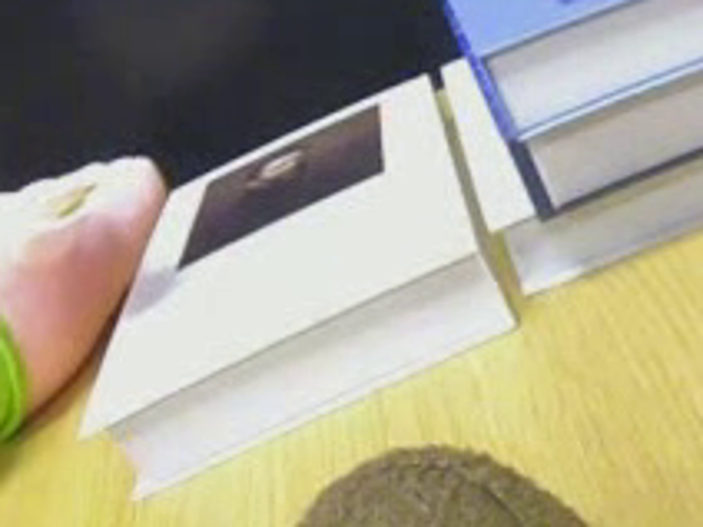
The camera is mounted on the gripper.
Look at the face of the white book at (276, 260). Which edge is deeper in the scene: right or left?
Left

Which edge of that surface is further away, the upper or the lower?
Upper

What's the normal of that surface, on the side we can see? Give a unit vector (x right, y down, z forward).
x=-0.46, y=-0.80, z=-0.39

